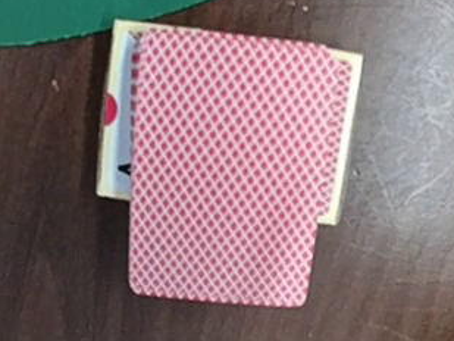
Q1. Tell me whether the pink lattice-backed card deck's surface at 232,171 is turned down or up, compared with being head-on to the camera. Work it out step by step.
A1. Normal (right, down, forward): (-0.03, 0.23, -0.97)
Result: down

